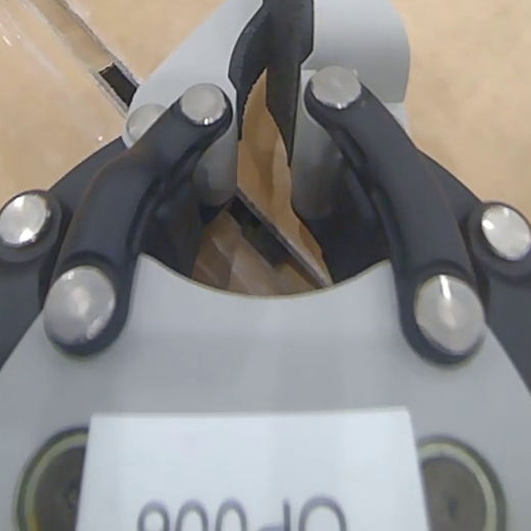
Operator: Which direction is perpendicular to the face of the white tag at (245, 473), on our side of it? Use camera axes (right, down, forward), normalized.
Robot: (0.00, -0.47, -0.88)
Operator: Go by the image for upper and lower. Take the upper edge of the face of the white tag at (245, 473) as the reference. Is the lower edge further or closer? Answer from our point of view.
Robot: Closer.
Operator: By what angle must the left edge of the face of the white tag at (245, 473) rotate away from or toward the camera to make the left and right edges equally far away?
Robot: Turn it 1 degree toward the camera.
